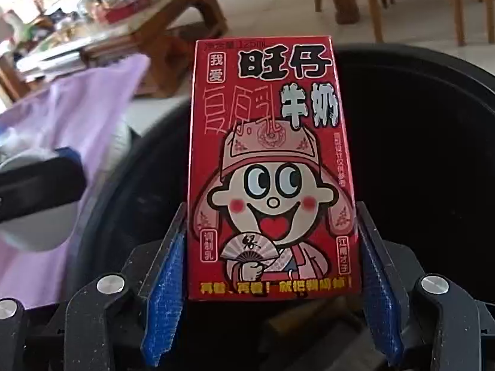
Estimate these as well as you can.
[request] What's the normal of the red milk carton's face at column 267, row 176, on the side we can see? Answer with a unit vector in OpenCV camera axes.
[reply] (-0.06, -0.24, -0.97)
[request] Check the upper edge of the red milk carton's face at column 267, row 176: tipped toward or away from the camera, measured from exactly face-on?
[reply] Away from the camera
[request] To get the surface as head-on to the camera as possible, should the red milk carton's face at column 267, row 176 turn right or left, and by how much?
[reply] Turn it right by 1°
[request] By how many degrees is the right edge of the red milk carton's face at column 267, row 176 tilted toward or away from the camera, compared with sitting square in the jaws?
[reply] Toward the camera by 1°
